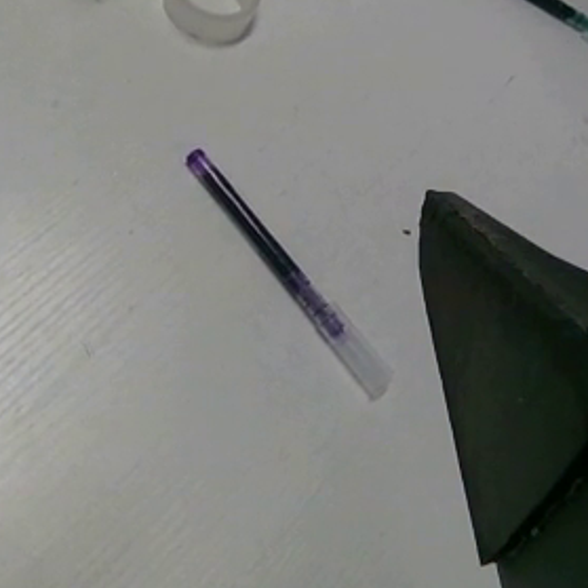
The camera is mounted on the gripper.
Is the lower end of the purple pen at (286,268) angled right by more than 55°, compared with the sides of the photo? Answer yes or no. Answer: No
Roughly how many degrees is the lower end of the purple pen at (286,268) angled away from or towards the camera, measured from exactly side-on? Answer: Towards by 1°
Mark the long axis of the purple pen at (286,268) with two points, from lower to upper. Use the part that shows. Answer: (386,390) and (191,153)
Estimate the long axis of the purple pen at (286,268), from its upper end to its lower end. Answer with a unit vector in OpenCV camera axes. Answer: x=0.64, y=0.77, z=0.01
